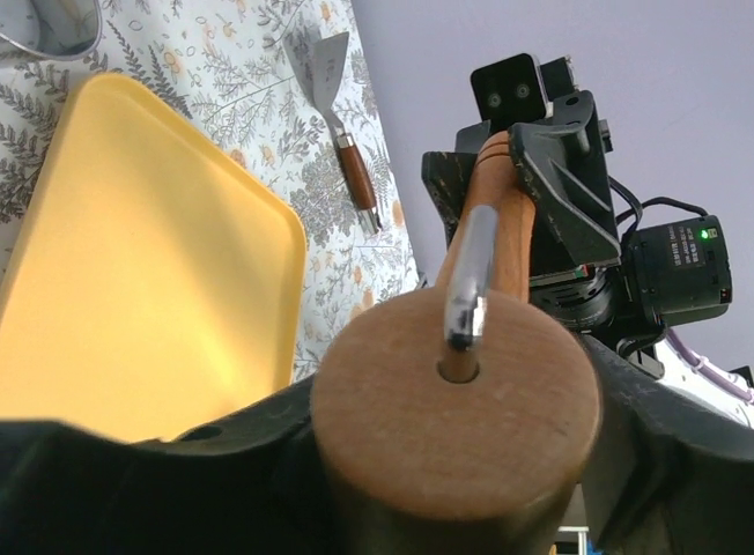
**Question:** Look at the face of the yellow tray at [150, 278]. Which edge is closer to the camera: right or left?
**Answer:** left

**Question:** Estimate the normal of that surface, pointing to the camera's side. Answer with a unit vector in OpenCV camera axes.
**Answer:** (0.92, -0.08, -0.39)

